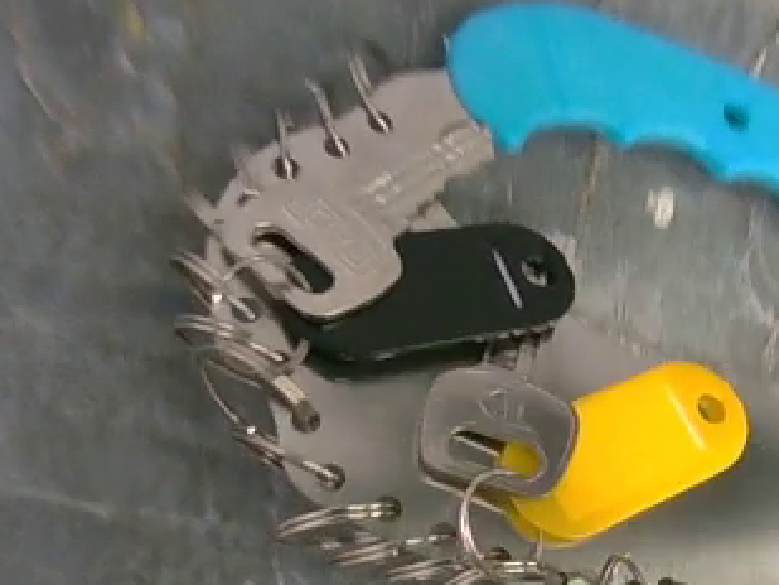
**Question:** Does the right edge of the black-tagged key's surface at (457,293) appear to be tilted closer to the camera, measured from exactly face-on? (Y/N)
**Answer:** N

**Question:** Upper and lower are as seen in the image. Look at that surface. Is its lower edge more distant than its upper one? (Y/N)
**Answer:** N

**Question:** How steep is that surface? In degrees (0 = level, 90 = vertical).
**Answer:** 23°.

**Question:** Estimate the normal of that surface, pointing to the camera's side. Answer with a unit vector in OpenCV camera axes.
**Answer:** (0.23, -0.48, -0.85)

